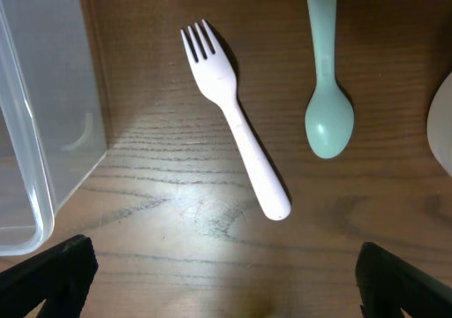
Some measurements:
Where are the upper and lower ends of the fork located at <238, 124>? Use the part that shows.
<191, 24> and <282, 219>
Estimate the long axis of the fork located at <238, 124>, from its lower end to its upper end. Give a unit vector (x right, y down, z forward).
(-0.42, -0.83, -0.37)
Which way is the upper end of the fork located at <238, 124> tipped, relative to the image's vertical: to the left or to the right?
Left.
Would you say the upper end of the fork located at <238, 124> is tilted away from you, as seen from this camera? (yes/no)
No.
